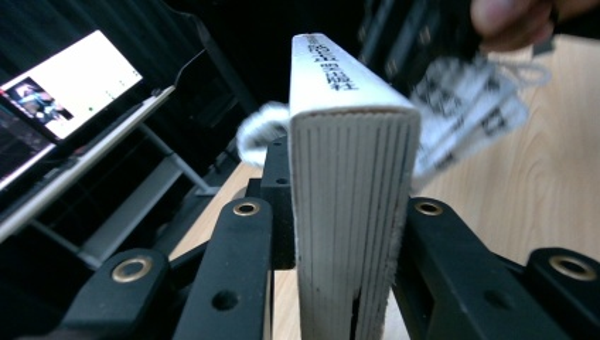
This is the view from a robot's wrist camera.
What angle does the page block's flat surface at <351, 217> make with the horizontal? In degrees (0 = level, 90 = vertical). 83°
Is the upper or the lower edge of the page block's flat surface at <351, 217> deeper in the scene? The lower edge
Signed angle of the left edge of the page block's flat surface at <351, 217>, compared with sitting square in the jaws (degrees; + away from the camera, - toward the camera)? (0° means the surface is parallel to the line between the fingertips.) 2
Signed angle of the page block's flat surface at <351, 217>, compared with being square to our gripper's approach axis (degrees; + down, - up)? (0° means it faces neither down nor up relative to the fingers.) 10
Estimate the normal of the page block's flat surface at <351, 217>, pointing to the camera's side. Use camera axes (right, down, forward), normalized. [-0.03, 0.46, -0.89]
